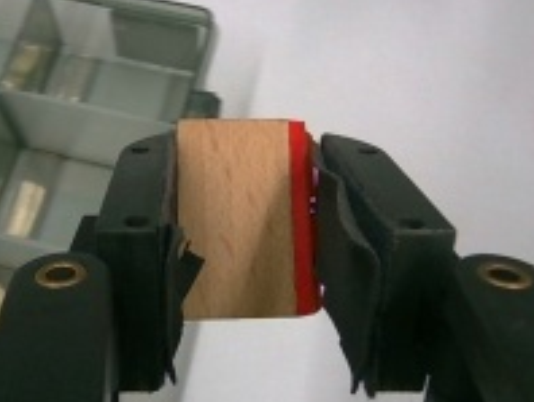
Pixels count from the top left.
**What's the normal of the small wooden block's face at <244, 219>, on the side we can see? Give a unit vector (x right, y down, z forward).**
[0.13, -0.18, -0.98]

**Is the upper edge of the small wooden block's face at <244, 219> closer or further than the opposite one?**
Further.

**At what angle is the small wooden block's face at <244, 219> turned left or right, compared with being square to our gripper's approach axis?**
Right by 2 degrees.

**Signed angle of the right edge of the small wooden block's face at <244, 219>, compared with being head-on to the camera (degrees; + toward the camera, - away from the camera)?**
-5

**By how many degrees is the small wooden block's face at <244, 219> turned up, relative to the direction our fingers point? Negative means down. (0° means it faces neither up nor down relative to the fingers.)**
28

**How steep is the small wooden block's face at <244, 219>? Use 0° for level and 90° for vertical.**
12 degrees.

